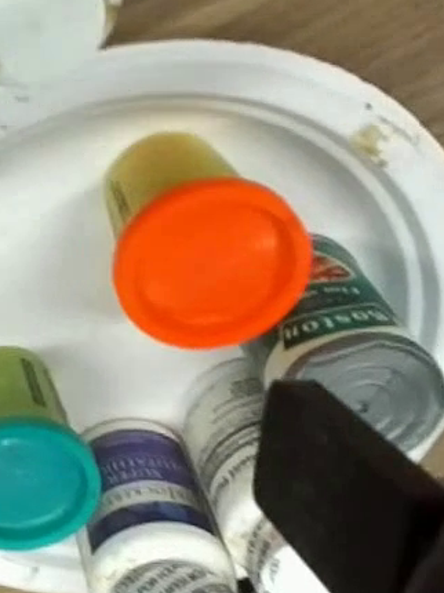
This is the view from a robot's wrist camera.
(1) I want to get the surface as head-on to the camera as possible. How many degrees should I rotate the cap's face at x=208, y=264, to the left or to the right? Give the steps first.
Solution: Normal (right, down, forward): (0.32, 0.48, -0.81)
Result: turn it 21° to the left
